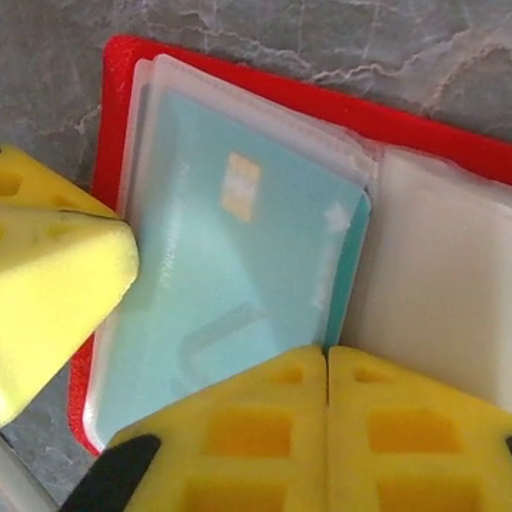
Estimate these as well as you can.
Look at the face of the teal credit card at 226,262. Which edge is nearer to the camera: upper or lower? Upper.
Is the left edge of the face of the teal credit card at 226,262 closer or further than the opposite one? Further.
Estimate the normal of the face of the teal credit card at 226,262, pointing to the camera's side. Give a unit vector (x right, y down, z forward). (-0.70, 0.20, -0.69)
